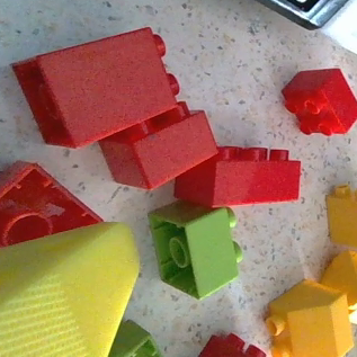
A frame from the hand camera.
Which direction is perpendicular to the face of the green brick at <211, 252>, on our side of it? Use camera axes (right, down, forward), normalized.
(0.43, 0.11, -0.89)

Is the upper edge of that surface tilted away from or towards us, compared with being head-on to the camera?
Towards.

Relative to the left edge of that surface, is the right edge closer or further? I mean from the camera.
Further.

